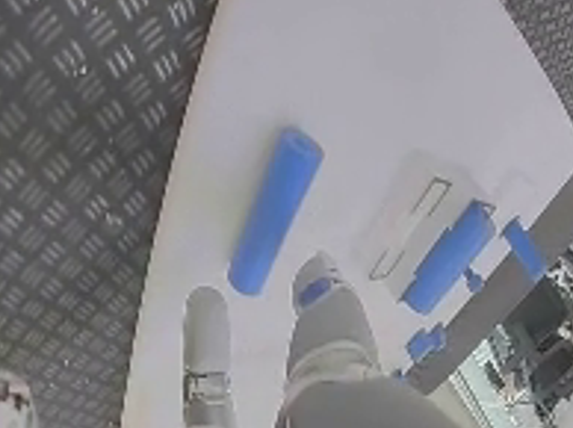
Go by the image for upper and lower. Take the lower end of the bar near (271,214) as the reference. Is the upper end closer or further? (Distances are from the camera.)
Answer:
Closer.
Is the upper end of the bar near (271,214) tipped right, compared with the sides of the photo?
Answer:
Yep.
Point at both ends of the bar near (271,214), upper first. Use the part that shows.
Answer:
(307,135) and (238,292)
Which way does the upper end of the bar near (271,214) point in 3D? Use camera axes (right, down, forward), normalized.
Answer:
(0.45, -0.77, -0.45)
